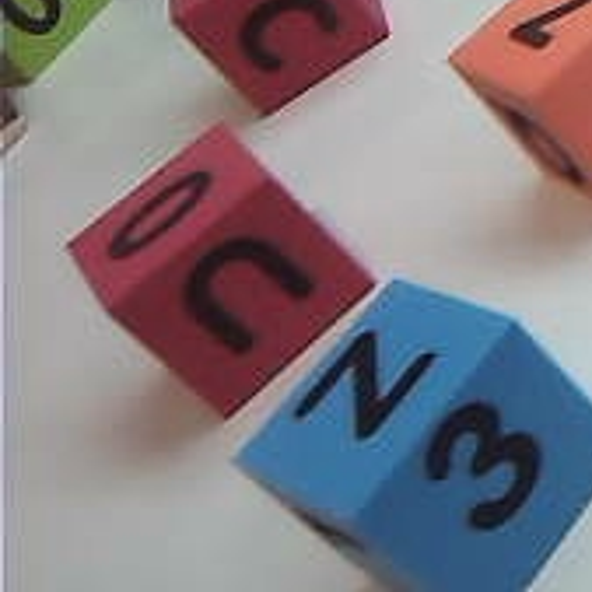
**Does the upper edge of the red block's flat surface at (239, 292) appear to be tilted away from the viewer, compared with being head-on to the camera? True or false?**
false

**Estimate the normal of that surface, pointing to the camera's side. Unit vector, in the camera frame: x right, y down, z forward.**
x=0.30, y=0.37, z=-0.88

